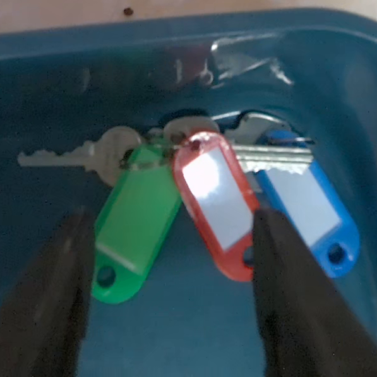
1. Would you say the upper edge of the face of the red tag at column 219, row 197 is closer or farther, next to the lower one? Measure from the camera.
closer
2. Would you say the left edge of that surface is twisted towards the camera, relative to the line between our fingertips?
yep
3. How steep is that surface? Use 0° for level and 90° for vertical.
6 degrees
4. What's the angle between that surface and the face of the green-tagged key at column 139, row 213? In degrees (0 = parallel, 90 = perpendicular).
6 degrees
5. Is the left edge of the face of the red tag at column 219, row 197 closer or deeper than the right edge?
closer
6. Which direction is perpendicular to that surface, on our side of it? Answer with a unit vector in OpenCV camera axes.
[0.18, 0.14, -0.97]
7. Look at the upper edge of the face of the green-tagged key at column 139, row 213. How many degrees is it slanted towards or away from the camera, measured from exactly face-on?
5 degrees towards the camera
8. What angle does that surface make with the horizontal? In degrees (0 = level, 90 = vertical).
0 degrees
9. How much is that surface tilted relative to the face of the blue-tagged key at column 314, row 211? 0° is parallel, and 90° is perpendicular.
6 degrees
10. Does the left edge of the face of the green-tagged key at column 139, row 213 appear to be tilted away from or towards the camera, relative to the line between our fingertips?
towards the camera
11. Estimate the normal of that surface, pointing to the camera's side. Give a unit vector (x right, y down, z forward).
[0.20, 0.03, -0.98]
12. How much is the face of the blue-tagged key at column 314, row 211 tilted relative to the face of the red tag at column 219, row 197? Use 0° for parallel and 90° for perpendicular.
7 degrees
